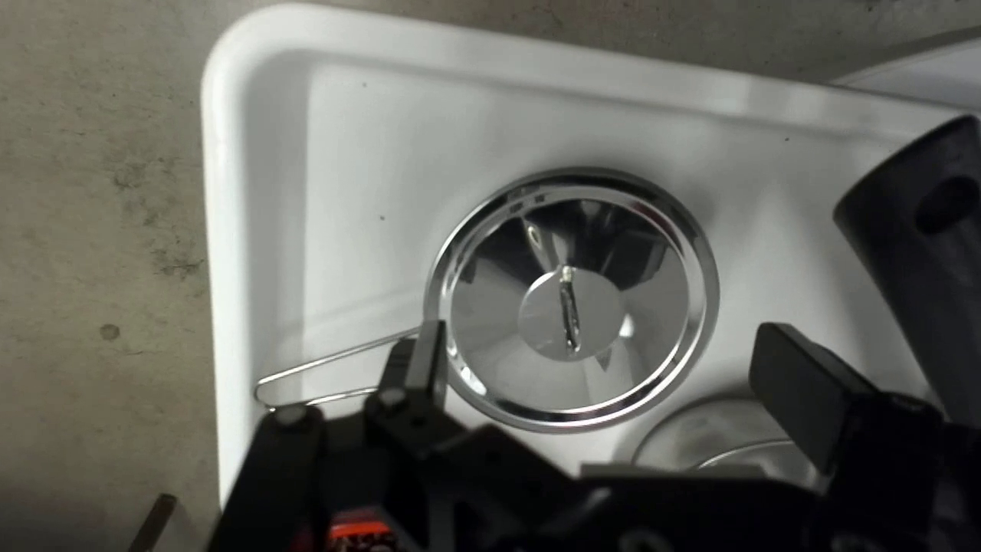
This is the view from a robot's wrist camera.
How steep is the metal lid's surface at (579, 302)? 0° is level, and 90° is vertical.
3°.

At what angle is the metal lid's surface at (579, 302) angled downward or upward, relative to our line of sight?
Down by 24°.

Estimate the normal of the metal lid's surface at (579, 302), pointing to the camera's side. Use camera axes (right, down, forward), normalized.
(0.00, 0.36, -0.93)

